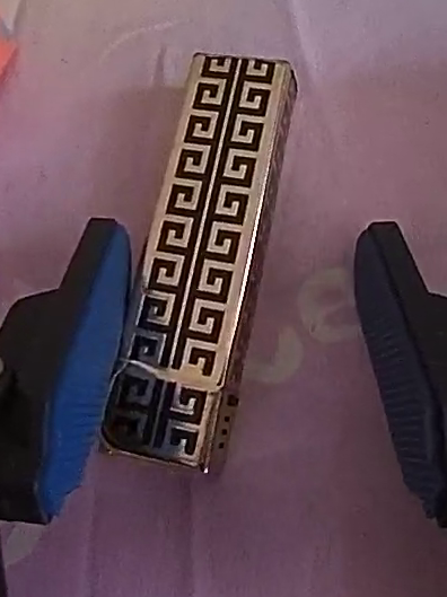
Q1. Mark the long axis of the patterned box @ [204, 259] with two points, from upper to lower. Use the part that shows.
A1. [247, 52] and [161, 463]

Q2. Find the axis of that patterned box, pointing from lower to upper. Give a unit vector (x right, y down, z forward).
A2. x=0.19, y=-0.97, z=0.17

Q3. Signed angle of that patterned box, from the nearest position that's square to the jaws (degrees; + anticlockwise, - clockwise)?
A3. -14

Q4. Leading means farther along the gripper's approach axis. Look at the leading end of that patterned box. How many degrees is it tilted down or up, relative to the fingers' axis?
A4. Up by 45°.

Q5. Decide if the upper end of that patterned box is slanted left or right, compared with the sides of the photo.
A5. Right.

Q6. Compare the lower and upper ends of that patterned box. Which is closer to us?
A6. Lower.

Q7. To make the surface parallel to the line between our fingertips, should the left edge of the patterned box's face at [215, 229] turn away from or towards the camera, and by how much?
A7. Turn it towards the camera by 7°.

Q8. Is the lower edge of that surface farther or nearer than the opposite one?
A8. Nearer.

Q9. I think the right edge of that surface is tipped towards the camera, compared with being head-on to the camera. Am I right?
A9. Yes.

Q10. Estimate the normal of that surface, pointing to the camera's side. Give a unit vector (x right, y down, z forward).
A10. x=-0.13, y=-0.21, z=-0.97

